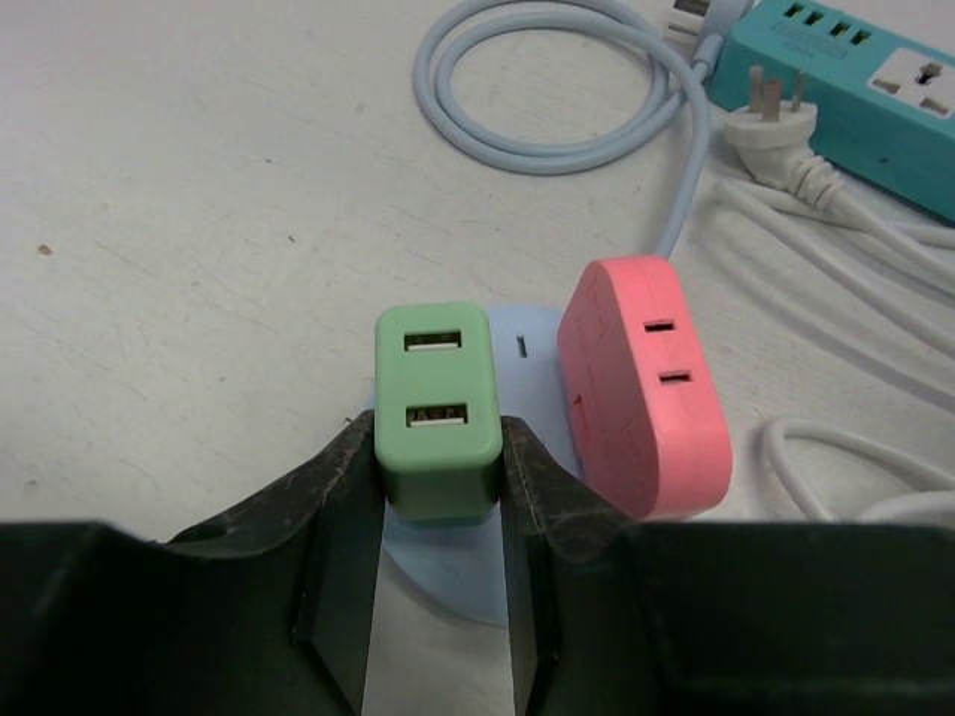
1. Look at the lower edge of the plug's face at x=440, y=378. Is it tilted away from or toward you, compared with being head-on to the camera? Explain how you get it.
Normal (right, down, forward): [0.01, -0.49, -0.87]
Result: toward me
